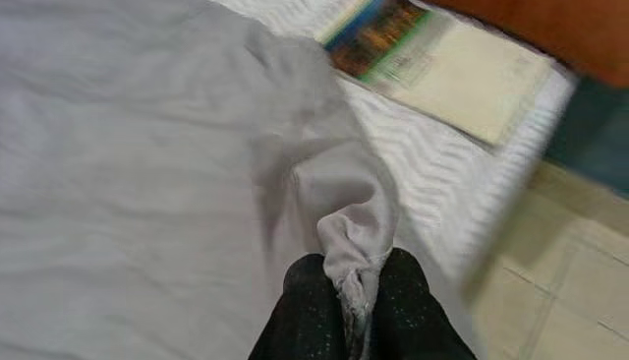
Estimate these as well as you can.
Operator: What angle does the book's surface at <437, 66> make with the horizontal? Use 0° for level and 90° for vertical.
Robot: 3°
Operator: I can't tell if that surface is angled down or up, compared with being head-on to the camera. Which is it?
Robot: Up
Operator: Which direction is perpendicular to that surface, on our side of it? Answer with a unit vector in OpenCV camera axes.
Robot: (0.02, -0.62, -0.78)
